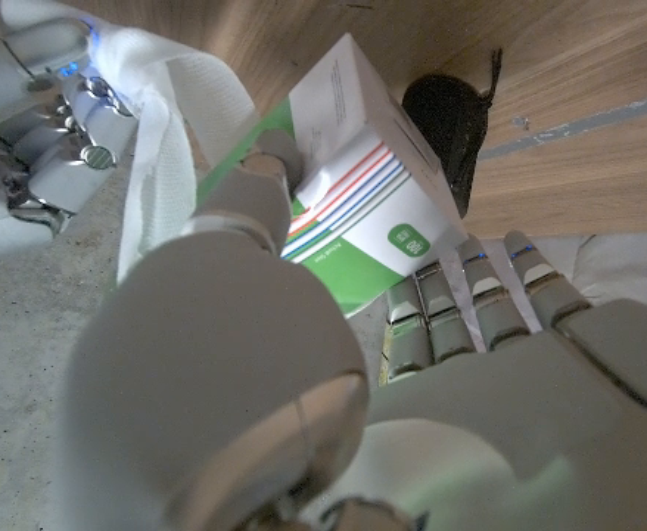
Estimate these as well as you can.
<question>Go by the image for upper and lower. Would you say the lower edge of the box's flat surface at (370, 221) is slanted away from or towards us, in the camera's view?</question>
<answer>Away from us</answer>
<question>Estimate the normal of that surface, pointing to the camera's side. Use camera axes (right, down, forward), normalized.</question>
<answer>(0.05, 0.73, -0.69)</answer>
